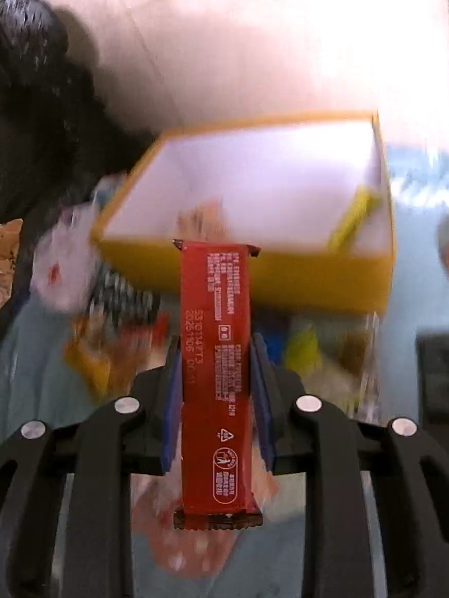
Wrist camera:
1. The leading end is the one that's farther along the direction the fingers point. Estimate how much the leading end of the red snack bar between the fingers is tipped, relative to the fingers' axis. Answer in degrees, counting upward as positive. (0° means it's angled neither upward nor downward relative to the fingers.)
56
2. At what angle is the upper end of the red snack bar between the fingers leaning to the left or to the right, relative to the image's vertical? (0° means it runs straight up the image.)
0 degrees
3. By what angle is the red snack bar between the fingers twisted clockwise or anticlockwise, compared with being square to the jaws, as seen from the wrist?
1 degree anticlockwise
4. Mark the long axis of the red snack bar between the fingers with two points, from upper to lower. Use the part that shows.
(215,241) and (217,529)
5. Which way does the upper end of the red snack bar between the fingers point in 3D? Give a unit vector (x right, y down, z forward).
x=-0.01, y=-0.97, z=0.23
